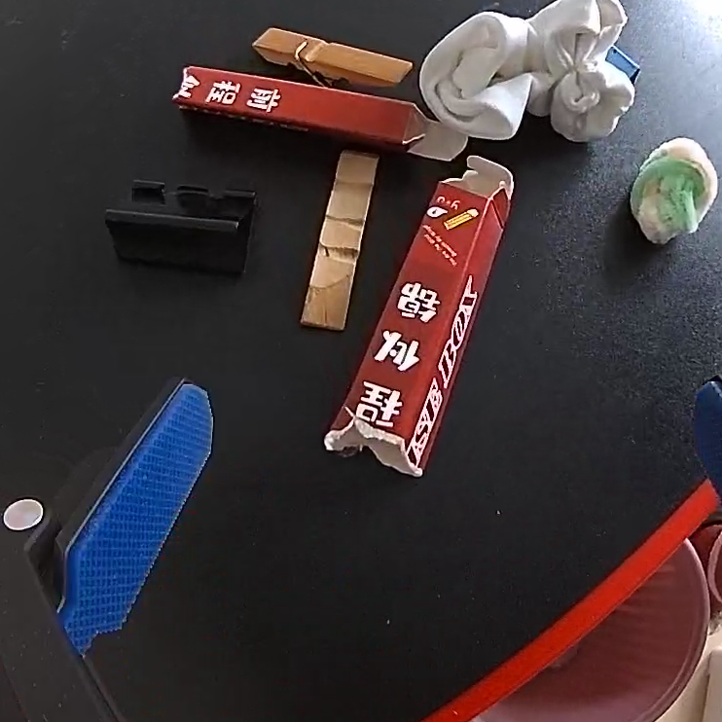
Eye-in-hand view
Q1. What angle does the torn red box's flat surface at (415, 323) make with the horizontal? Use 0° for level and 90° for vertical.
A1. 3 deg

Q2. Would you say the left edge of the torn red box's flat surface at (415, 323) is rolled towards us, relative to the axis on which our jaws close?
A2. yes

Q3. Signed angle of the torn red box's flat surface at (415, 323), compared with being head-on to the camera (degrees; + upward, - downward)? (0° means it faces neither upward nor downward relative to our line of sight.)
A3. 21

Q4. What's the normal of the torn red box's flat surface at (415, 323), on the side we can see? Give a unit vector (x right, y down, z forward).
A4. x=0.06, y=-0.29, z=-0.95

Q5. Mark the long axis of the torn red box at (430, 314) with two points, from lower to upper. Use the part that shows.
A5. (368, 466) and (491, 162)

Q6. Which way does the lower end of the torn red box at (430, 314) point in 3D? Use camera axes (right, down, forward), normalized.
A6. x=-0.39, y=0.87, z=-0.30

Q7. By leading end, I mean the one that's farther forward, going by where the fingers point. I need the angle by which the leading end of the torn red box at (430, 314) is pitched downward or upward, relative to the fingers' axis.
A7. 40 deg up

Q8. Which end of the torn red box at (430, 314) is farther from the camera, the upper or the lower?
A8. upper

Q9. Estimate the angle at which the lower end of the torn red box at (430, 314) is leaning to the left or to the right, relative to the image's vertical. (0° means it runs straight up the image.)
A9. 22 deg left

